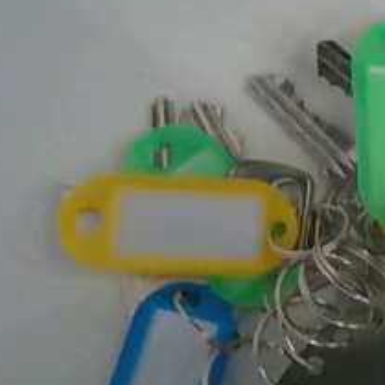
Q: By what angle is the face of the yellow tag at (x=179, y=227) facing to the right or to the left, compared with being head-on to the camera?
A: To the left by 20 deg.
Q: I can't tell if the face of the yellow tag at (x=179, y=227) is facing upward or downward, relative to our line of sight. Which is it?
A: Upward.
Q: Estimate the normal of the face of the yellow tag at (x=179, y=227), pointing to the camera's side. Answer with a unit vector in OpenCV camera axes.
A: x=-0.33, y=-0.23, z=-0.92
